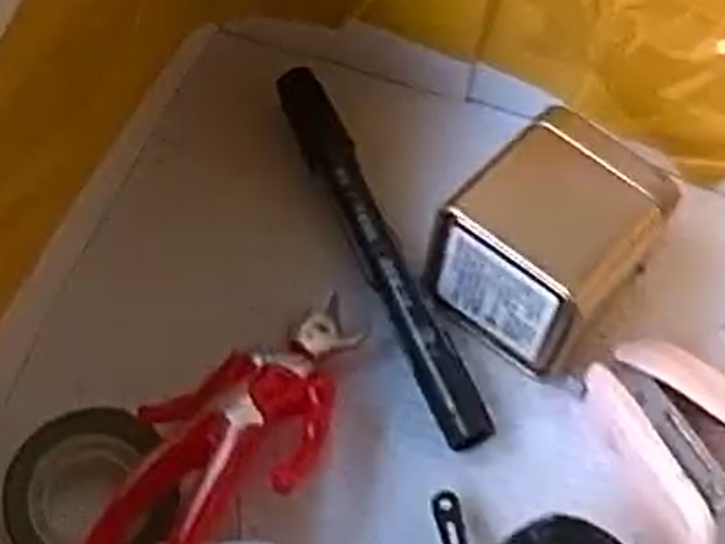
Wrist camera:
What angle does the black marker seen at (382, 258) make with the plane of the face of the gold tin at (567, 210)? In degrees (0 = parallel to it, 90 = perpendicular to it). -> 1°.
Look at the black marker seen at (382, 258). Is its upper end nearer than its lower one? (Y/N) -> N
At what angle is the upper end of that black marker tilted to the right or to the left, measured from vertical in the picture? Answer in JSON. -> {"direction": "left", "degrees": 26}
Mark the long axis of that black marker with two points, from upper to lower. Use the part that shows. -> (290, 69) and (477, 447)
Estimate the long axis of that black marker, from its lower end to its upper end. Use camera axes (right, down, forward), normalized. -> (-0.39, -0.79, 0.47)
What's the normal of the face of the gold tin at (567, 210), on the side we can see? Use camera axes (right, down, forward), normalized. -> (0.04, -0.51, -0.86)
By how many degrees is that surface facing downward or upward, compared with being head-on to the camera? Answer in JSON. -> {"direction": "up", "degrees": 35}
